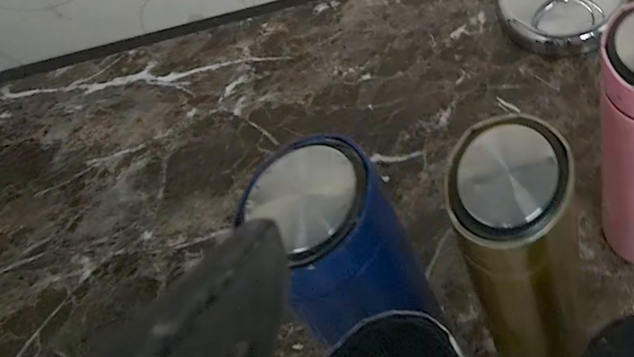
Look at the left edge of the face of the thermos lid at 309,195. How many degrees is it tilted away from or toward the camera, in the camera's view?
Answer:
17° away from the camera.
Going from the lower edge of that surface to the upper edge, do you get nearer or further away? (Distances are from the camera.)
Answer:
Further away.
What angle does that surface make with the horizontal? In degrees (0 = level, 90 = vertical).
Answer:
4°.
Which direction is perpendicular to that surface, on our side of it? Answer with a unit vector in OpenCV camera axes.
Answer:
[-0.26, -0.45, -0.85]
